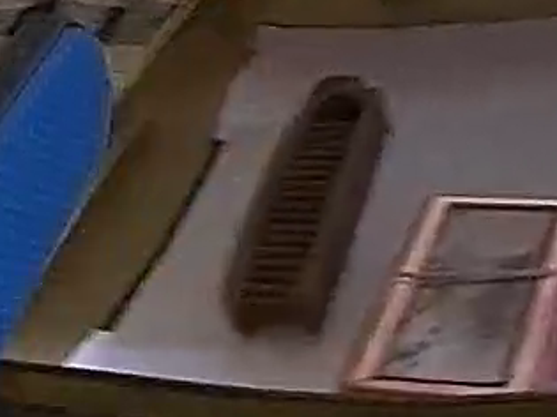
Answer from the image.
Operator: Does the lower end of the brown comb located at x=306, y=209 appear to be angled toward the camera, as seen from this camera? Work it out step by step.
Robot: Ends: lower x=259, y=338; upper x=353, y=78
Axis, upper to lower (right, down, forward): x=-0.26, y=0.66, z=-0.71
Result: Yep.
